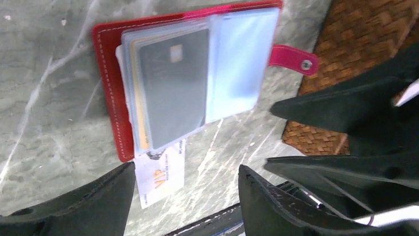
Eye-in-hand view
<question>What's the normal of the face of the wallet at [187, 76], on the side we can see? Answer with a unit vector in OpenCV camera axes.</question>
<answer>[0.64, 0.49, -0.59]</answer>
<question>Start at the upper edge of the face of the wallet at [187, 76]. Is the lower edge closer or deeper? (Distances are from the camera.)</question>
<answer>Deeper.</answer>
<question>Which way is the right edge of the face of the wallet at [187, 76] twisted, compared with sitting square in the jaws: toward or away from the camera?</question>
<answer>Away.</answer>
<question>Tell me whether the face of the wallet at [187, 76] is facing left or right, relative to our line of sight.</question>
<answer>Right.</answer>
